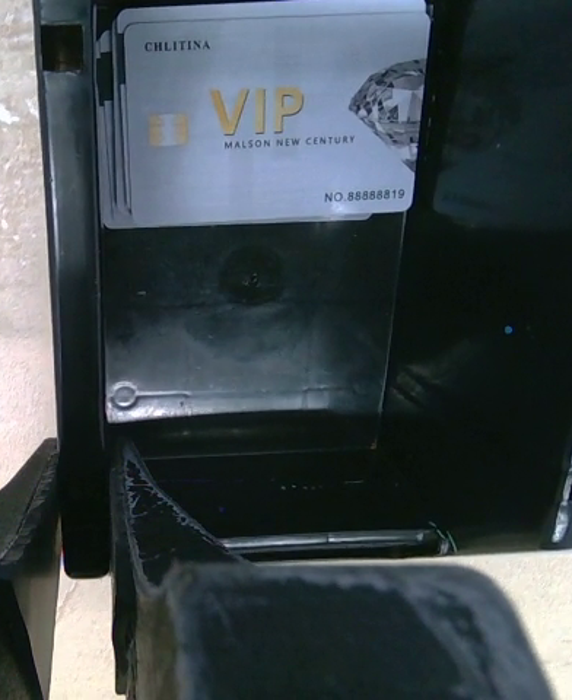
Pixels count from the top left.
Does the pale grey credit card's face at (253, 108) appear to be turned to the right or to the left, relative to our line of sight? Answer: to the right
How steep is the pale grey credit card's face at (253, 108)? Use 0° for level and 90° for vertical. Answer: 3 deg
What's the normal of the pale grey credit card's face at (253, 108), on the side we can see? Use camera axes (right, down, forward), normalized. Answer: [0.32, 0.36, -0.88]
